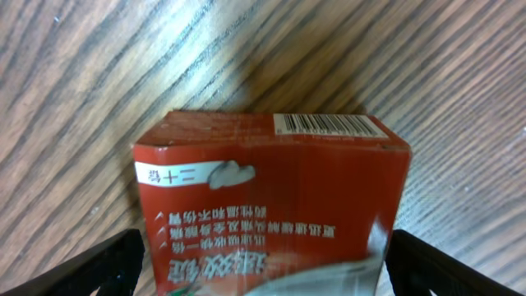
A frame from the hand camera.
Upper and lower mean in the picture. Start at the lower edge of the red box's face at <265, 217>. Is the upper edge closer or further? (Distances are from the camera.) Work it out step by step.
Normal (right, down, forward): [0.00, 0.32, -0.95]
Result: Closer
